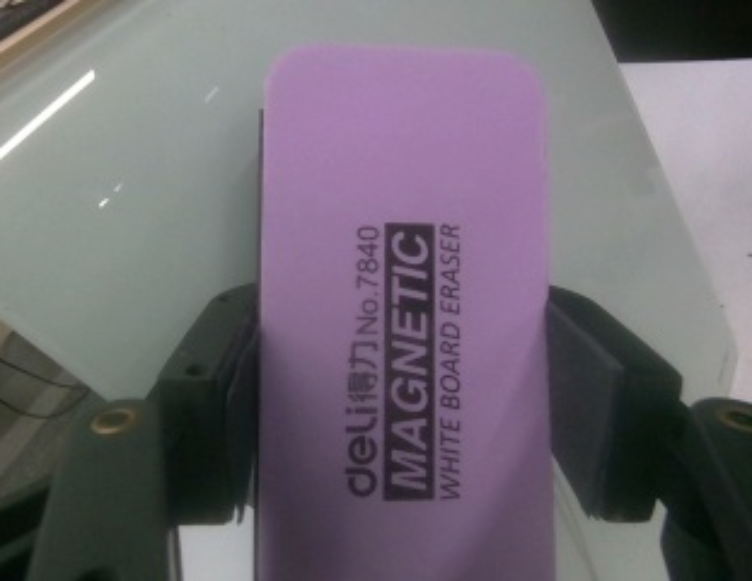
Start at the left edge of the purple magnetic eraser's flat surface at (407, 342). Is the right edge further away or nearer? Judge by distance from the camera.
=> further away
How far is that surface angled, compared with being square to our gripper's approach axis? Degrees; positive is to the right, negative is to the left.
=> 6
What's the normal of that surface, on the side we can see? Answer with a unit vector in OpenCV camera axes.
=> [0.15, -0.07, -0.99]
